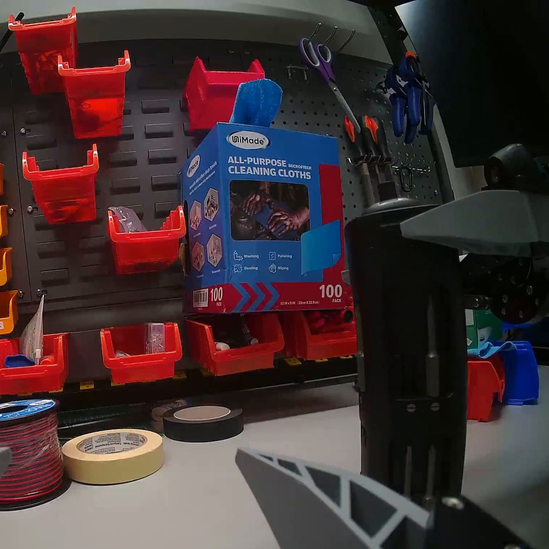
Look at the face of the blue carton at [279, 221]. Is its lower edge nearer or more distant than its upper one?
nearer
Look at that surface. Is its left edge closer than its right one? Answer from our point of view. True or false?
true
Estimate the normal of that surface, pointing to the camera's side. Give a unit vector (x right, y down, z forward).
(0.52, -0.08, -0.85)
